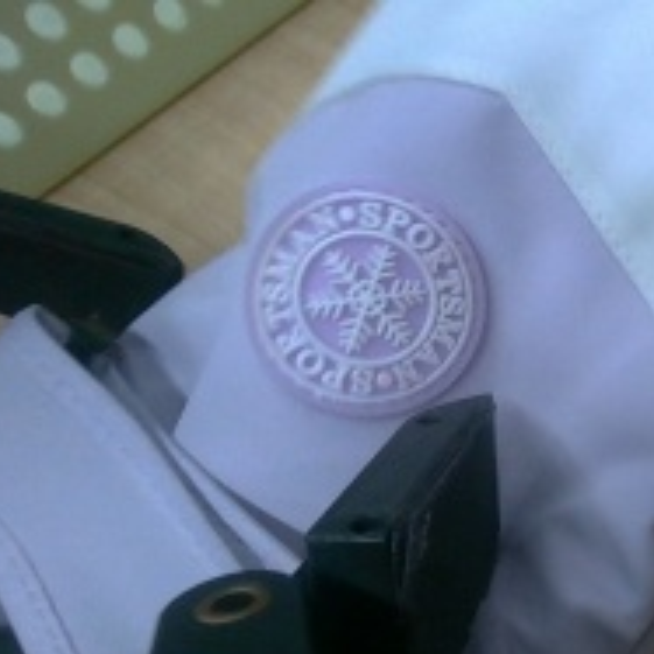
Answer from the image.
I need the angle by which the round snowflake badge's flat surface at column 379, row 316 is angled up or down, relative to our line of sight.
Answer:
4 degrees up
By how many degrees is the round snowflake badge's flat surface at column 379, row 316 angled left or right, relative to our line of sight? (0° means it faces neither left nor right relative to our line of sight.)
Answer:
6 degrees left
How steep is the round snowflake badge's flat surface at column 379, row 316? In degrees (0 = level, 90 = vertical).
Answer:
40 degrees
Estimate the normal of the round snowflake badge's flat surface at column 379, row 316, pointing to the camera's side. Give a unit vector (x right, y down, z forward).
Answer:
x=-0.17, y=-0.05, z=-0.98
